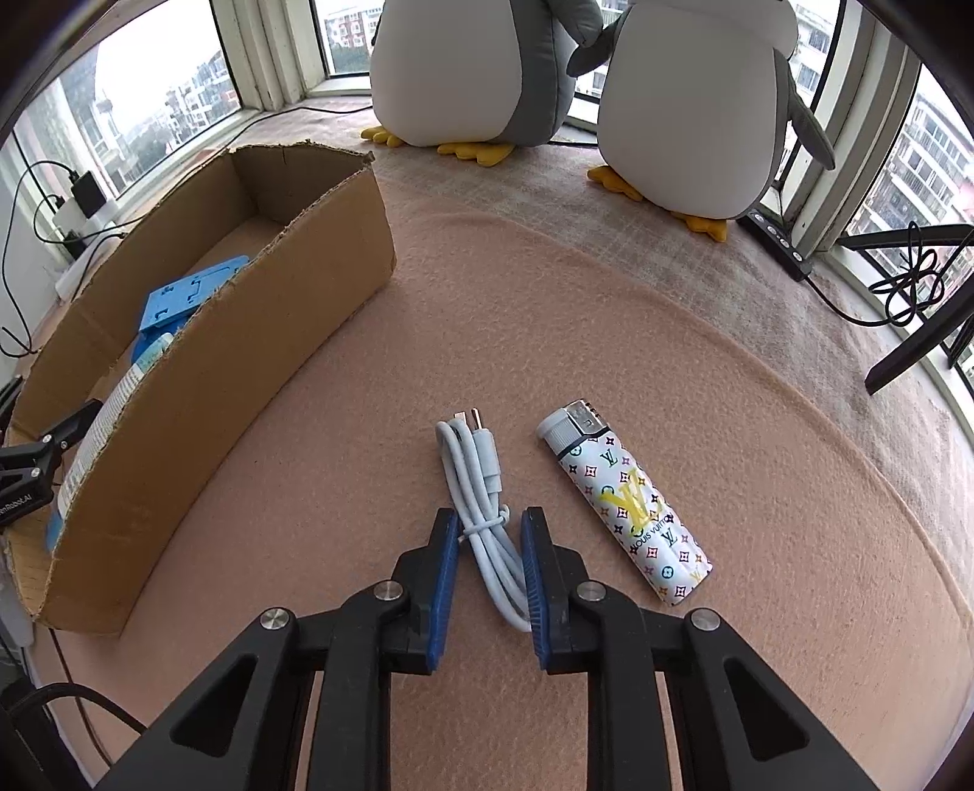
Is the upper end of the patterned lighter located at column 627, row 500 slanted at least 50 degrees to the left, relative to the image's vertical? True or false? false
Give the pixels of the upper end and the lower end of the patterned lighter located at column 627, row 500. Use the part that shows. column 558, row 408 and column 691, row 594
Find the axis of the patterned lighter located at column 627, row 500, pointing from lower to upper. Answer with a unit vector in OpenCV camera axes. (-0.53, -0.74, 0.42)
